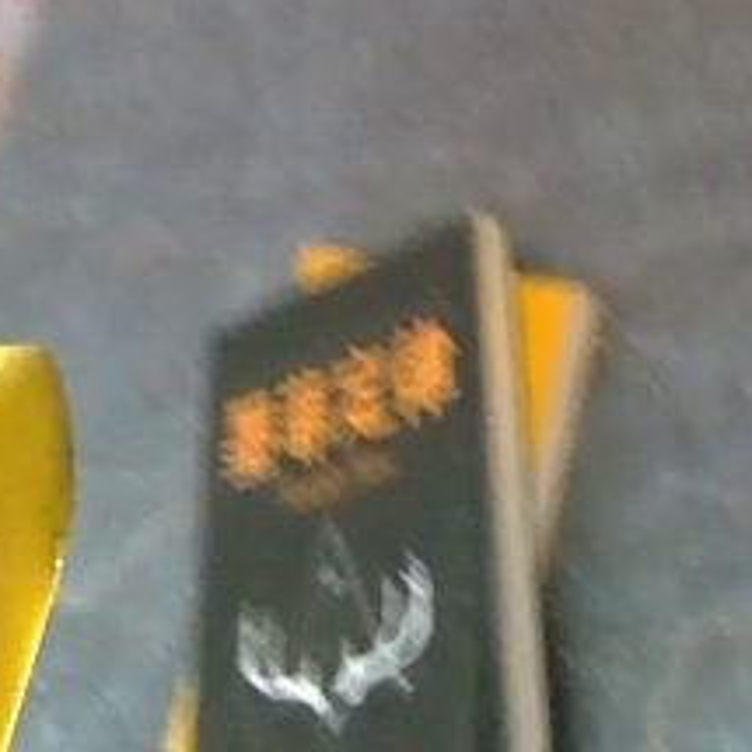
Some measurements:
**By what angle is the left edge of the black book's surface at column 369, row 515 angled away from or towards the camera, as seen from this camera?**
47° away

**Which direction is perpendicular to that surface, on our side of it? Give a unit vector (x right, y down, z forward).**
[-0.73, -0.15, -0.67]

